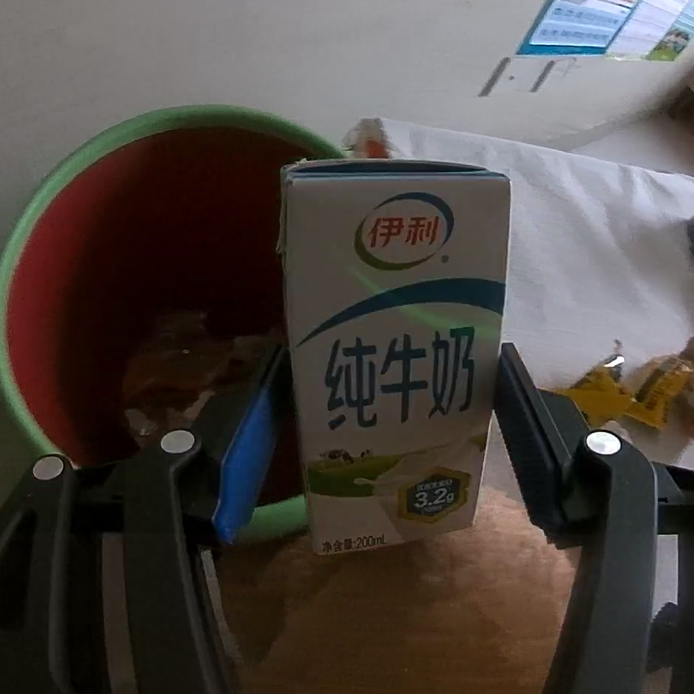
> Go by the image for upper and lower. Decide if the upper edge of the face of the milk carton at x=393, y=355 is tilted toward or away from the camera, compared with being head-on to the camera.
toward the camera
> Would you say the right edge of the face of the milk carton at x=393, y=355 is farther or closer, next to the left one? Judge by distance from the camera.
farther
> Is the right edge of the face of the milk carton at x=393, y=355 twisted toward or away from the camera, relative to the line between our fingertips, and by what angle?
12° away from the camera
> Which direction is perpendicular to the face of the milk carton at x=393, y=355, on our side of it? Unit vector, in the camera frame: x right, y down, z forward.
(0.13, 0.42, -0.90)
